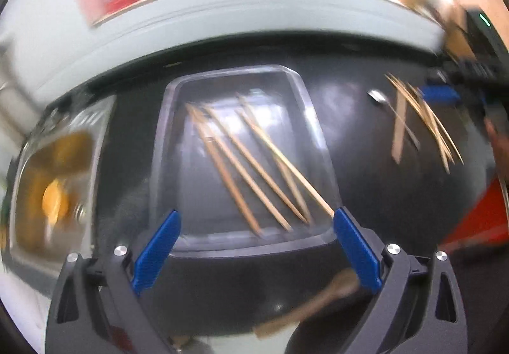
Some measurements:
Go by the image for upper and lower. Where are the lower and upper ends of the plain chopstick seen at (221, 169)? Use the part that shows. (259, 233) and (187, 104)
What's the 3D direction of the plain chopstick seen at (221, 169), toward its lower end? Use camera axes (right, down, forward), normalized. x=0.51, y=0.80, z=-0.32
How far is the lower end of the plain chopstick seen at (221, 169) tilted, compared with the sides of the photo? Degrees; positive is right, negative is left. 29
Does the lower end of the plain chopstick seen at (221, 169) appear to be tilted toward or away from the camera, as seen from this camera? toward
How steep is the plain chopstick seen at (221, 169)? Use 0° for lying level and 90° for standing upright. 0°
